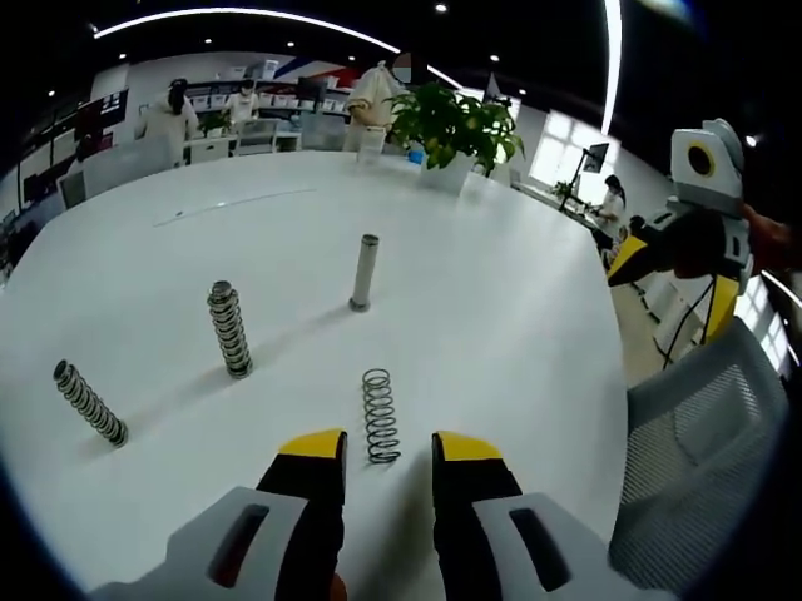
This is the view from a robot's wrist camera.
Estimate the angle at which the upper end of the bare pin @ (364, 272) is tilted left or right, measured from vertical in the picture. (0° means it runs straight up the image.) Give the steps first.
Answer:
Ends: upper (371, 234); lower (358, 310)
Result: 10 deg right
